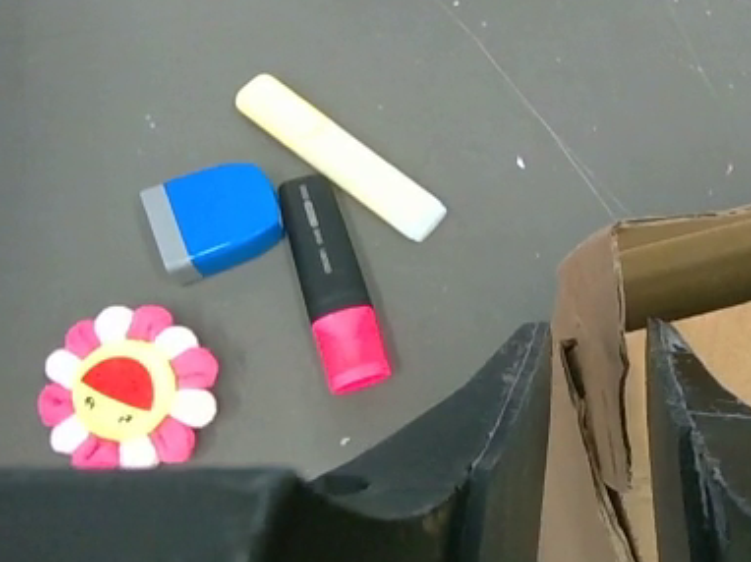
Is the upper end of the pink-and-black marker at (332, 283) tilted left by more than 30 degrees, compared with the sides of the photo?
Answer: No
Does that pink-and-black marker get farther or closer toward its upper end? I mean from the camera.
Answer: Farther
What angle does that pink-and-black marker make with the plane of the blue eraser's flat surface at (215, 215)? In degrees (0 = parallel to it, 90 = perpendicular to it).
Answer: 4 degrees
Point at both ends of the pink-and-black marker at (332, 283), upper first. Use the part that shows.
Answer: (302, 177) and (363, 387)
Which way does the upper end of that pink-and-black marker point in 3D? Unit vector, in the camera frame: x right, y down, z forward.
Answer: x=-0.27, y=-0.88, z=0.40
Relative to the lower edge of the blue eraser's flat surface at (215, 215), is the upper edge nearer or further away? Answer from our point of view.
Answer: Further away
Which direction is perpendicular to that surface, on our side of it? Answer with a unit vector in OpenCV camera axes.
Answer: x=-0.02, y=-0.35, z=-0.94
